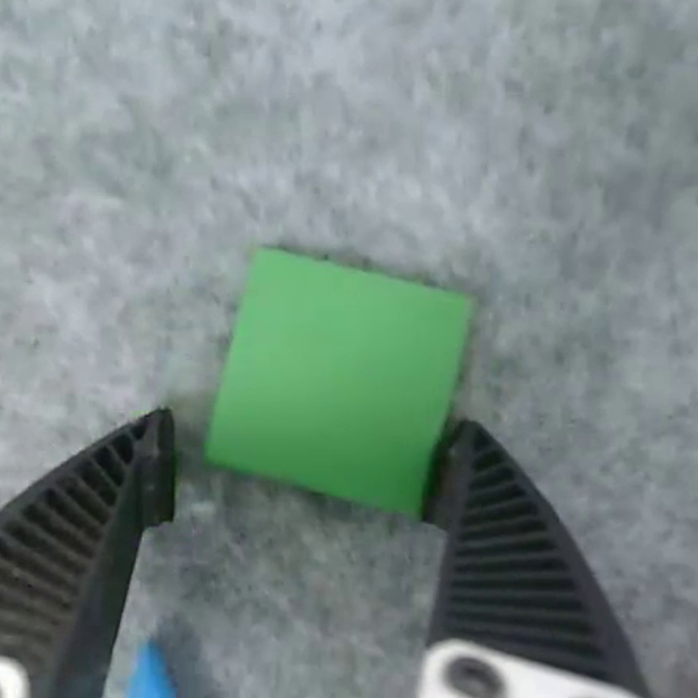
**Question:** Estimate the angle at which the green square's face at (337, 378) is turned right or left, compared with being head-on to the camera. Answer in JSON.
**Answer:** {"direction": "right", "degrees": 6}

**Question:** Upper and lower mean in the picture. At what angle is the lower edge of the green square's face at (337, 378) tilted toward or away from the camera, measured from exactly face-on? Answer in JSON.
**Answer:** {"direction": "away", "degrees": 3}

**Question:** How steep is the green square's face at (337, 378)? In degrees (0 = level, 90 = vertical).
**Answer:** 2 deg

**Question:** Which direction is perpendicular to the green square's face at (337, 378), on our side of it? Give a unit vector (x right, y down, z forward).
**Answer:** x=0.12, y=0.01, z=-0.99

